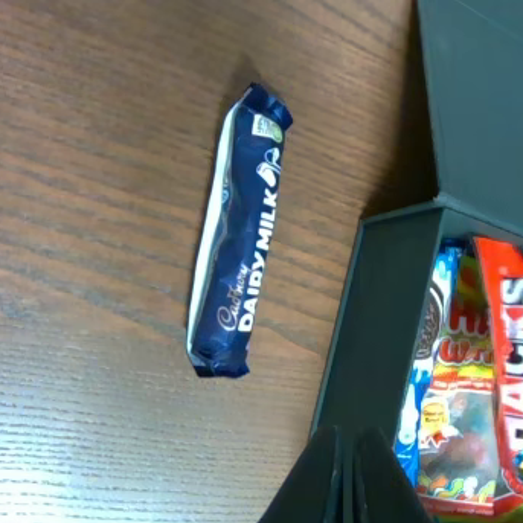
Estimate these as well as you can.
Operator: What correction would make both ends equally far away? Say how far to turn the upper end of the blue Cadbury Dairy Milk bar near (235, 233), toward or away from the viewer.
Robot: turn it 8° toward the viewer
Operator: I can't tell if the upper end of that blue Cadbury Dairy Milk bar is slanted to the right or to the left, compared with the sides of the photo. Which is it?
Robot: to the right
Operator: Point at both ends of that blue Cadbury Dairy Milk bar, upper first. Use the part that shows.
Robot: (261, 85) and (211, 377)
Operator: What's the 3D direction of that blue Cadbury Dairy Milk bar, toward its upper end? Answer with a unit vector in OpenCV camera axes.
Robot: (0.16, -0.98, 0.08)
